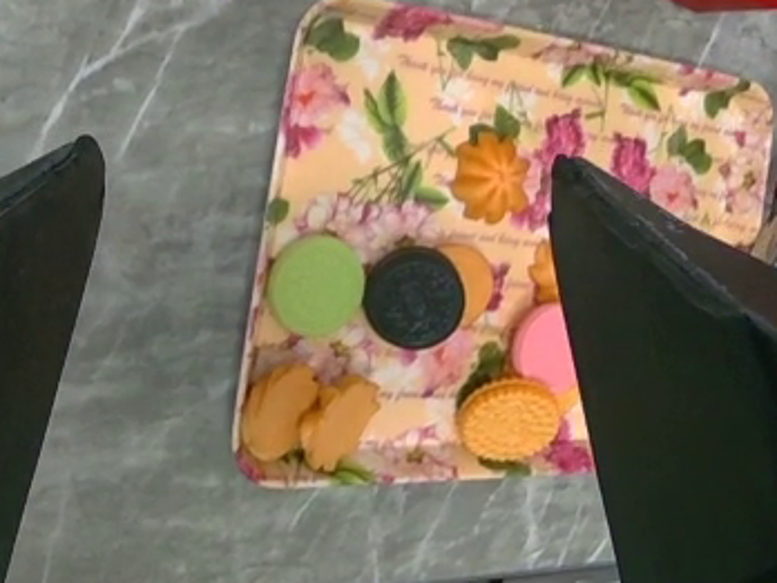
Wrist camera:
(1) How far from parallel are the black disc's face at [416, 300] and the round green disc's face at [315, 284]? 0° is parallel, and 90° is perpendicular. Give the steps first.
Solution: Normal (right, down, forward): [0.21, 0.29, -0.93]
Other normal: [0.42, 0.22, -0.88]
Result: 13 degrees.
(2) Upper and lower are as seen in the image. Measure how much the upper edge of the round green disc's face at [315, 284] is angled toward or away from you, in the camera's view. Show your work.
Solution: Normal (right, down, forward): [0.42, 0.22, -0.88]
Result: 14 degrees toward me.
